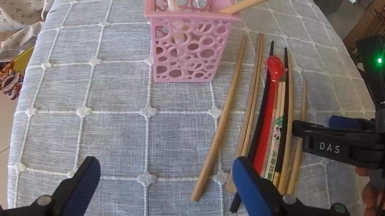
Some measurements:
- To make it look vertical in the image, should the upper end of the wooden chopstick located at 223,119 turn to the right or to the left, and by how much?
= turn it to the left by 17 degrees
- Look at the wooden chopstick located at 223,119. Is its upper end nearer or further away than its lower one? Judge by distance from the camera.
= further away
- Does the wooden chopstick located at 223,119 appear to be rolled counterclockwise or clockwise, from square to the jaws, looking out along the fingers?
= clockwise
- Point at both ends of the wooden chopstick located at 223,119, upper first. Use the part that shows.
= 245,34 and 194,201
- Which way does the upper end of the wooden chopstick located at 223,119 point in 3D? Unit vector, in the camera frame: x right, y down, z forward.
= (0.33, -0.82, 0.47)
